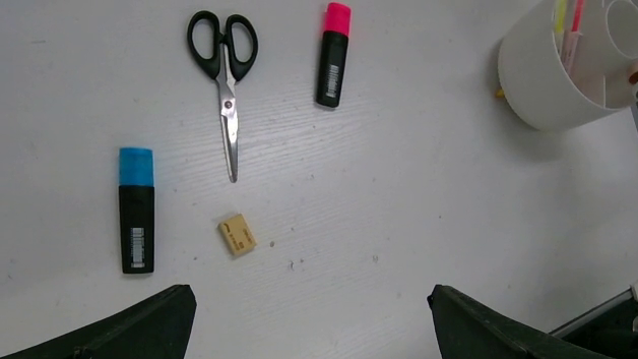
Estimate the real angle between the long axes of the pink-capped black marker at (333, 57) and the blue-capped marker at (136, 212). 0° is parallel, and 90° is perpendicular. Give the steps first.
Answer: Ends: upper (340, 3); lower (325, 107)
Axis, lower to upper (right, down, forward): [0.14, -0.96, 0.24]
Other ends: upper (135, 147); lower (137, 274)
Other axis, lower to upper: [-0.03, -0.98, 0.20]
Result: 10°
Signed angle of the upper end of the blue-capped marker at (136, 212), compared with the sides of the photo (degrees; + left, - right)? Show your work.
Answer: Ends: upper (135, 147); lower (137, 274)
Result: 1
